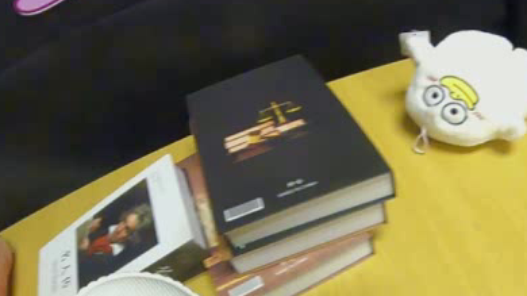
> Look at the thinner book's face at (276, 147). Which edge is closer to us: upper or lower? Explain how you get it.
Normal (right, down, forward): (-0.32, -0.73, -0.61)
Result: The lower edge
